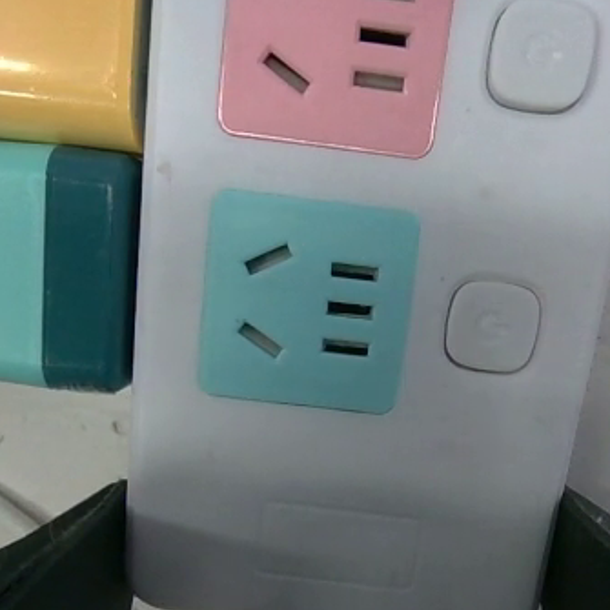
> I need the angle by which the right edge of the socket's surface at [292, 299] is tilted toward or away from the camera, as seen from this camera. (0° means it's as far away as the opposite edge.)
6° toward
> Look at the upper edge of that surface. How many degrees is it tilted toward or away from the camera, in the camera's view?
7° toward
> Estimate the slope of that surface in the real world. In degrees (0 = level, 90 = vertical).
13°
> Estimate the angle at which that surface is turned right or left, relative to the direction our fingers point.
2° left
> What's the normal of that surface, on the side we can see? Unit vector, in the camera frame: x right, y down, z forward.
(-0.08, 0.13, -0.99)
